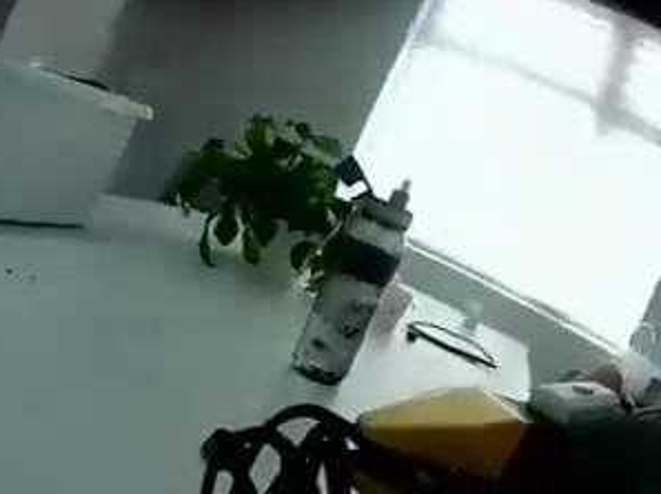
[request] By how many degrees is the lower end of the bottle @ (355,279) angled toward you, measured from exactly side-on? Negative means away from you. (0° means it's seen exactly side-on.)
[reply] -7
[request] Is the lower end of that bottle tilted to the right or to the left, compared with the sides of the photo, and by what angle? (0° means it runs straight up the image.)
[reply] left by 22°
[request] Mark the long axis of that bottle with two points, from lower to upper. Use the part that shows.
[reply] (313,379) and (395,179)
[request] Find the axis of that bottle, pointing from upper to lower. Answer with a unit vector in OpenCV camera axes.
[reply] (-0.37, 0.93, 0.07)
